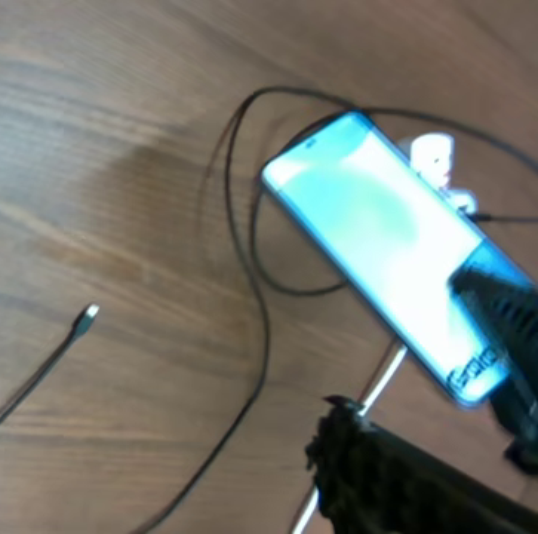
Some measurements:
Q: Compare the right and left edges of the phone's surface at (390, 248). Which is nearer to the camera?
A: Left
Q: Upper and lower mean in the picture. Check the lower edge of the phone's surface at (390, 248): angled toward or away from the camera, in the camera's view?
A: Toward
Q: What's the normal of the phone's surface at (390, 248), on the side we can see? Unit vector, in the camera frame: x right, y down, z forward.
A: x=0.35, y=-0.29, z=-0.89
